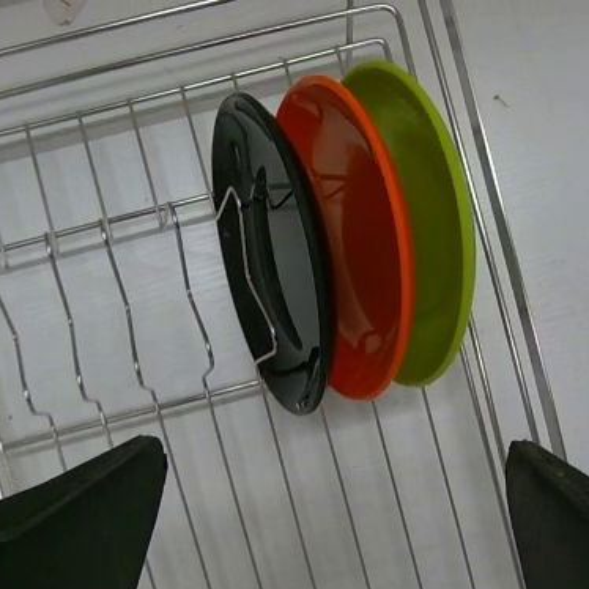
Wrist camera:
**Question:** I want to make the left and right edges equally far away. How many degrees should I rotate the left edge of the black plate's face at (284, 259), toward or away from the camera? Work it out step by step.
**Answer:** Normal (right, down, forward): (-0.92, 0.20, -0.32)
Result: Turn it toward the camera by 71 degrees.

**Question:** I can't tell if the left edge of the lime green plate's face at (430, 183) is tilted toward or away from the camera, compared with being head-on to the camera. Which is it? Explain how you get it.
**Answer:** Normal (right, down, forward): (-0.93, 0.16, -0.34)
Result: Away.

